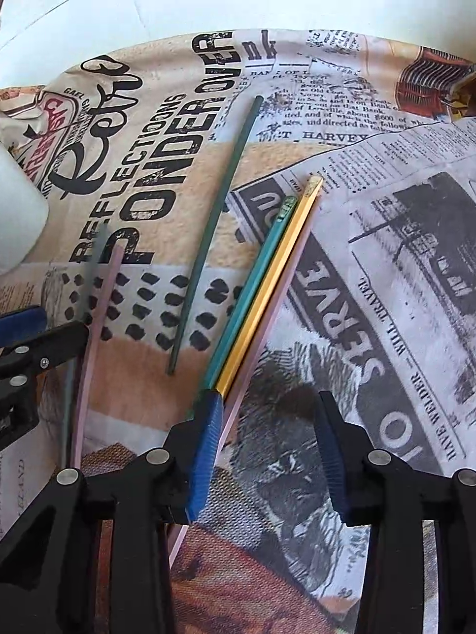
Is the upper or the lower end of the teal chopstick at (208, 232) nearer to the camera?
lower
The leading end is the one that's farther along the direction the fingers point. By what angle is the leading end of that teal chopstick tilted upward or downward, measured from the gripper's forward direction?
up by 56°
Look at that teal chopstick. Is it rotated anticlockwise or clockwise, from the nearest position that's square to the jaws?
clockwise
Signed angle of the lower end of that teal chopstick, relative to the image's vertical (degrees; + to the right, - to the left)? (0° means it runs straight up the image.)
-18
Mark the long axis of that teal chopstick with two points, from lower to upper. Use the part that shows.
(169, 374) and (260, 95)
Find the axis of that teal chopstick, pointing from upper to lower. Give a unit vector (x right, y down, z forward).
x=-0.20, y=0.92, z=-0.33
